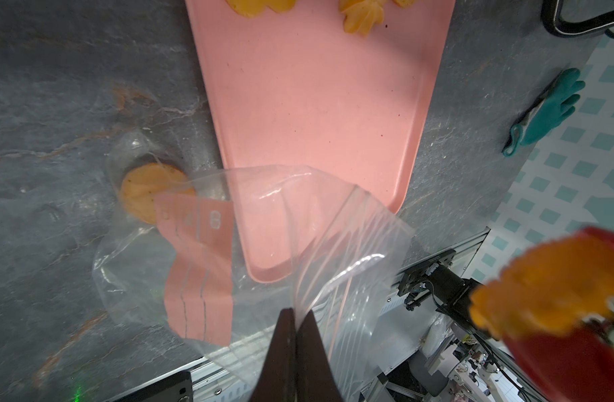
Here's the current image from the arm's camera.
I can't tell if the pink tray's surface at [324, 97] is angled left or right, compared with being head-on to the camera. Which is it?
right
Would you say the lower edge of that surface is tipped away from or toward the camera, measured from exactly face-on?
away
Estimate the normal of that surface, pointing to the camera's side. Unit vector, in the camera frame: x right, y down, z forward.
[0.54, 0.48, -0.69]
